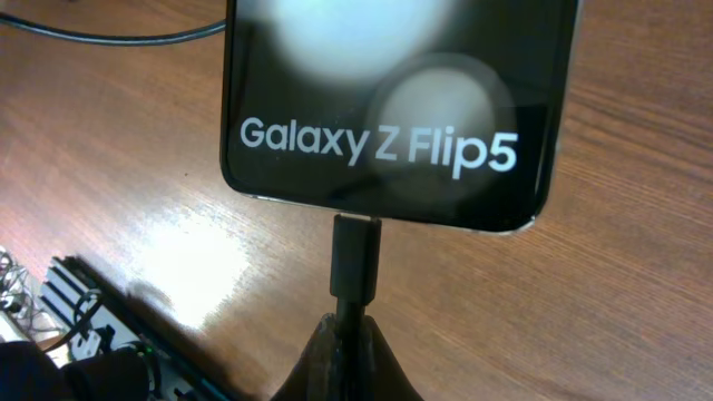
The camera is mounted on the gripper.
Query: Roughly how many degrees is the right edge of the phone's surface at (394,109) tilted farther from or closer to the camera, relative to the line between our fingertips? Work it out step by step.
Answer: Normal (right, down, forward): [-0.34, 0.07, -0.94]
Line between the fingertips: [1.00, 0.01, 0.00]
Result: 20° closer to the camera
